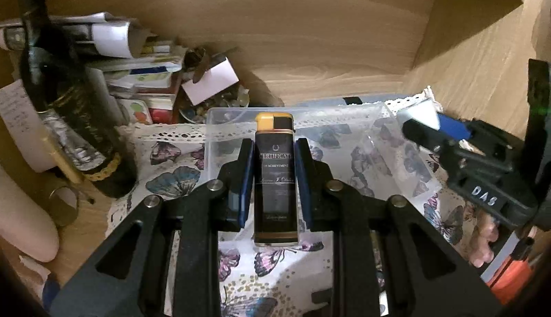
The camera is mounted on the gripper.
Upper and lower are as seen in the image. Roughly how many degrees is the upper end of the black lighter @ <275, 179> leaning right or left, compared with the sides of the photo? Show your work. Ends: upper <274, 112>; lower <276, 246>
Result: 1 deg left
